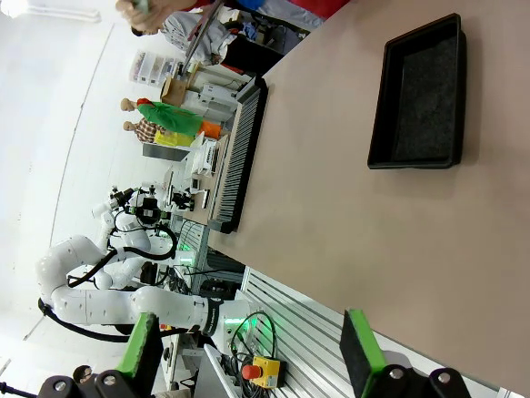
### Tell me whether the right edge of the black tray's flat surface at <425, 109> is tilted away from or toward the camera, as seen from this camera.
Toward.

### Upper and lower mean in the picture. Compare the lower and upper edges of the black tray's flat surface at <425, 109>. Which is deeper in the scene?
Upper.

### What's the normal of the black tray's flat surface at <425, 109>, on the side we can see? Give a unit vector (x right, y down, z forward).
(-0.92, -0.23, -0.33)

